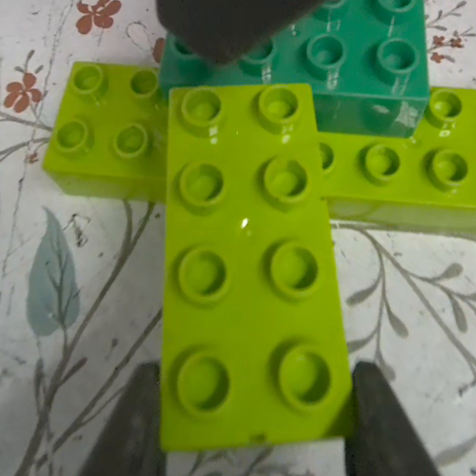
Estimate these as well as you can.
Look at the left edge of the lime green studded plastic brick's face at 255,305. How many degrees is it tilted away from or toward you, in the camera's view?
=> away by 1 degree
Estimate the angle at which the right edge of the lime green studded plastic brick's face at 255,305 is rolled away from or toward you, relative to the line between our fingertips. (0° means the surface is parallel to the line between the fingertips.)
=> 0 degrees
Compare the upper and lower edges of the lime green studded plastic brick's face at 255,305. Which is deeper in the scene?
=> upper
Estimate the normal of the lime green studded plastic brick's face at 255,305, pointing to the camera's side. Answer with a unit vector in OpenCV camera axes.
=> x=-0.05, y=-0.31, z=-0.95
